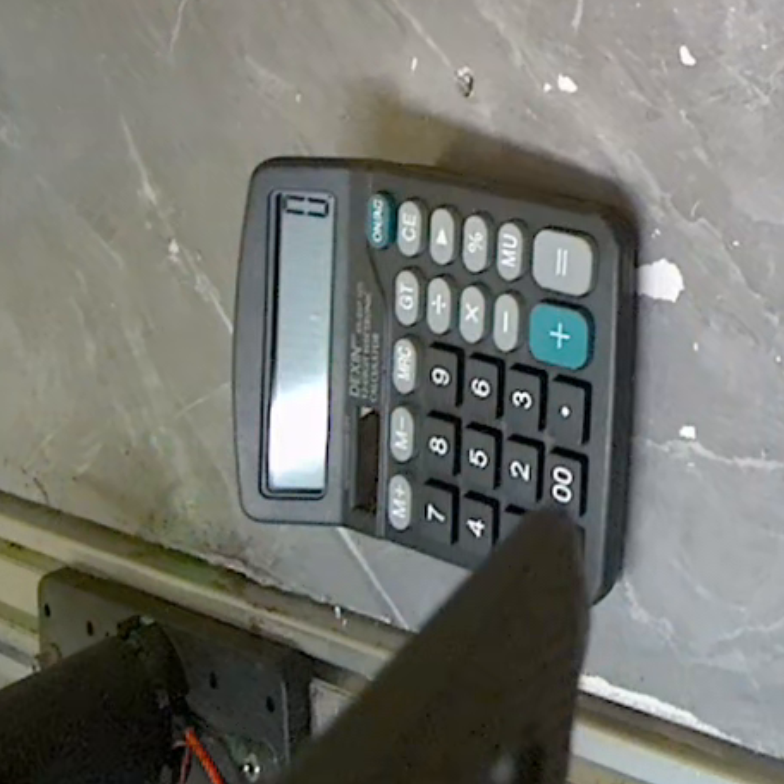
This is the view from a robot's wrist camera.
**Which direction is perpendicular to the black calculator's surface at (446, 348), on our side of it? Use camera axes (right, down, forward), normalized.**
x=-0.71, y=0.29, z=-0.64

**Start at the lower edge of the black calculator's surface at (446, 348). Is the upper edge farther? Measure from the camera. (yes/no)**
no

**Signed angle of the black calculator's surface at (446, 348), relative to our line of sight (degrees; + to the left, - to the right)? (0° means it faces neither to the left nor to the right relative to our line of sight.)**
46

